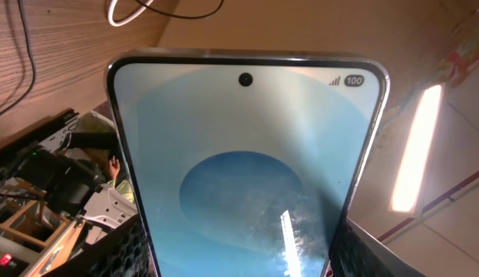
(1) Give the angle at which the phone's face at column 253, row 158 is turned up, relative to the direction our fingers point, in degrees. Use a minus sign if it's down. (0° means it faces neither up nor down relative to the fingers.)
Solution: 1
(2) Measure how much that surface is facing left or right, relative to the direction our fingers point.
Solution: 1 deg left
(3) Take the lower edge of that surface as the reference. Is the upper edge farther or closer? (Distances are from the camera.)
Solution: closer
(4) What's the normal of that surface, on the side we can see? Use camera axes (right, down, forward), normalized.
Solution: x=-0.02, y=0.43, z=-0.90
